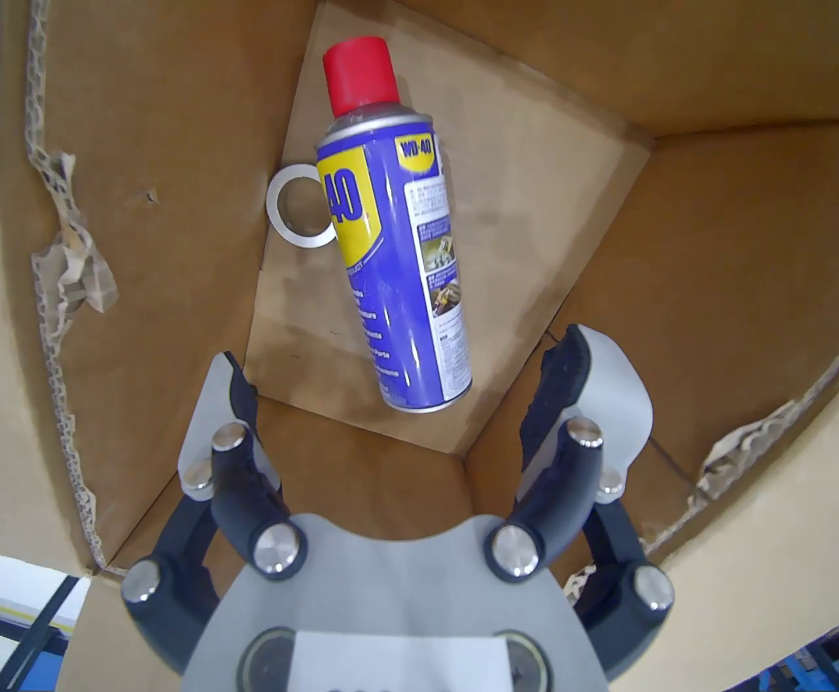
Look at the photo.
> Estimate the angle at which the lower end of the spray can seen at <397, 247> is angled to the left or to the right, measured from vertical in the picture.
11 degrees right
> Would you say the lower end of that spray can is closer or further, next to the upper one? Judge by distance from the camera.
Further
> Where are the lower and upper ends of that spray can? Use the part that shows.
<427, 412> and <357, 38>
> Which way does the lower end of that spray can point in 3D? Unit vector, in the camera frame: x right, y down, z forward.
[0.15, 0.89, 0.43]
